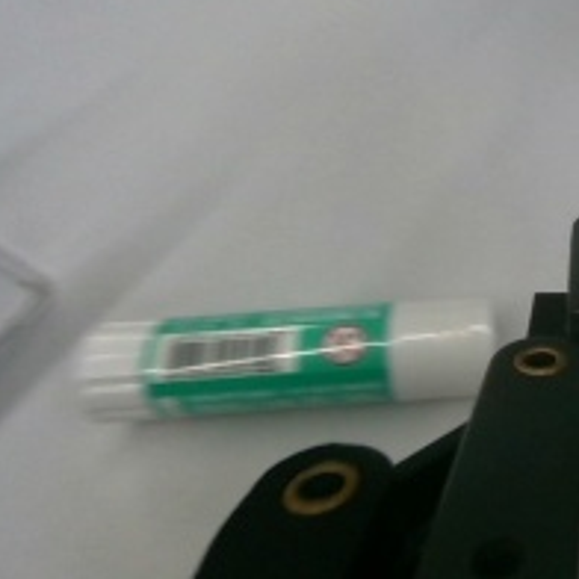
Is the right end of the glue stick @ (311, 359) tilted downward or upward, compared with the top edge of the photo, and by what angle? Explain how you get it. Ends: right (494, 348); left (81, 373)
Result: 4 deg upward
